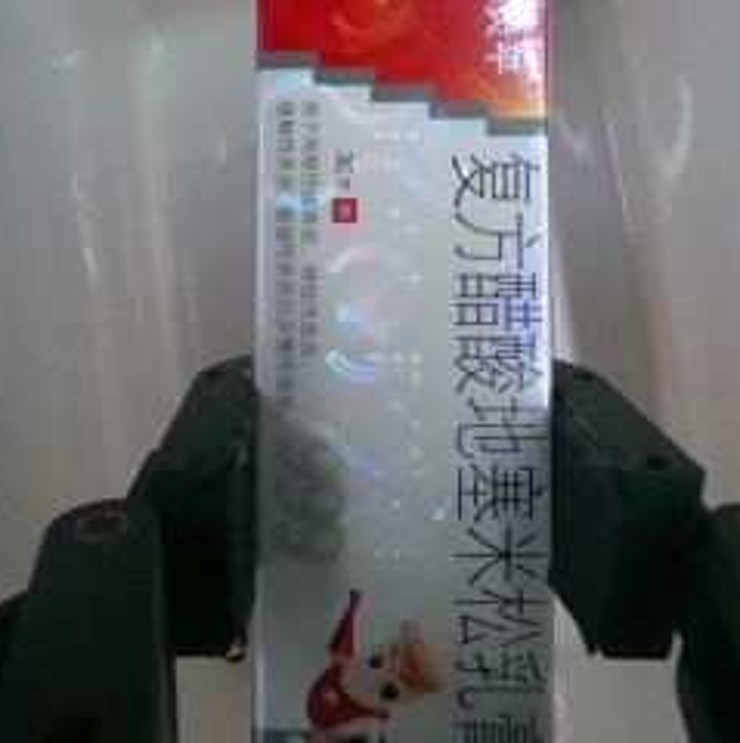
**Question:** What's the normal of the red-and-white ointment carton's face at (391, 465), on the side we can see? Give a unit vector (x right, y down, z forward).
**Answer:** [0.04, -0.04, -1.00]

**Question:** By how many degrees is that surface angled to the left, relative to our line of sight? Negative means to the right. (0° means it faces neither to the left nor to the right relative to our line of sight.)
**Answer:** -4

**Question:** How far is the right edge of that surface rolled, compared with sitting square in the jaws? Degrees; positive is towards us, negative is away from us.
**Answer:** 1

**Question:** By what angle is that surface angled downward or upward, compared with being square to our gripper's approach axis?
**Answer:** 20° up

